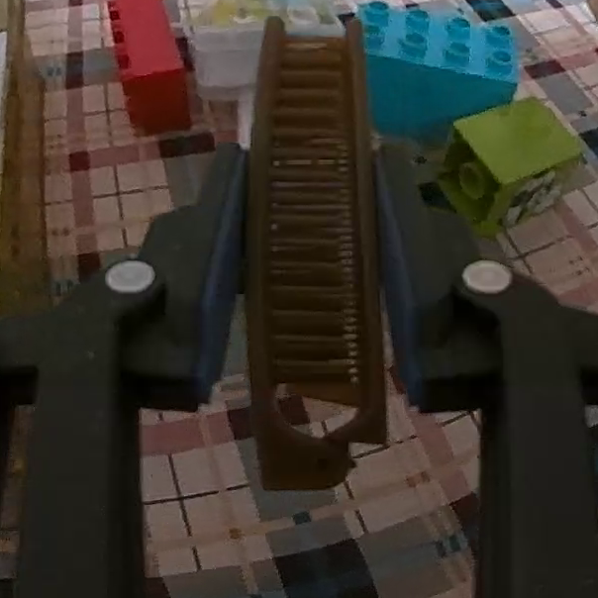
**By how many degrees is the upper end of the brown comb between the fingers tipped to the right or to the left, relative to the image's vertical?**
1 degree left

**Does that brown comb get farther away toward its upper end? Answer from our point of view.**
Yes

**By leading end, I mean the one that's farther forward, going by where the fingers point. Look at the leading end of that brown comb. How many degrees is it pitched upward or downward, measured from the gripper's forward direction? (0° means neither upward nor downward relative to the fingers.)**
33 degrees up

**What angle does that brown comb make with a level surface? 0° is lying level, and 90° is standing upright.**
13 degrees

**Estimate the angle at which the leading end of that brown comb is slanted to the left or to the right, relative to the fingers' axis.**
1 degree left

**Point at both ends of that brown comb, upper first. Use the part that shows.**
(x=310, y=18) and (x=317, y=490)

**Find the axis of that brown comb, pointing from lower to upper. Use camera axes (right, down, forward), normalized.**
(0.00, -0.97, 0.24)

